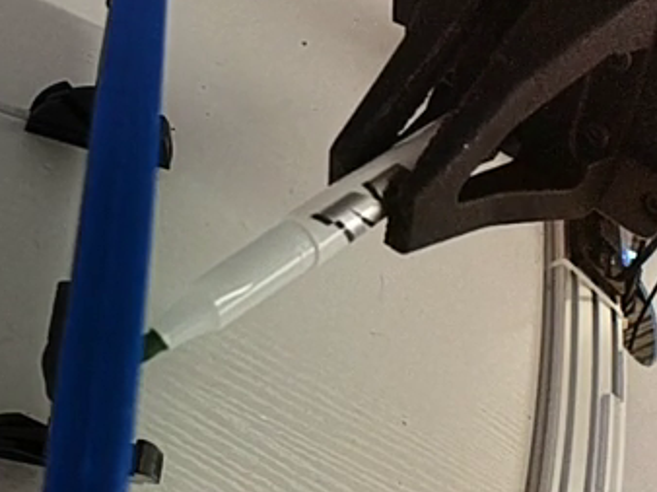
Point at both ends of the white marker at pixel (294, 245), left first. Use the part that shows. (143, 356) and (441, 131)
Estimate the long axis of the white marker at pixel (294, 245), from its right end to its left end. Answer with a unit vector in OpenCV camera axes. (-0.66, 0.51, -0.55)
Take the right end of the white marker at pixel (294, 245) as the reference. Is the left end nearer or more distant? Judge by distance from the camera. Nearer.
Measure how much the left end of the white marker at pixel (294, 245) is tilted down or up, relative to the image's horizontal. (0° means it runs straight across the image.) 37° down.
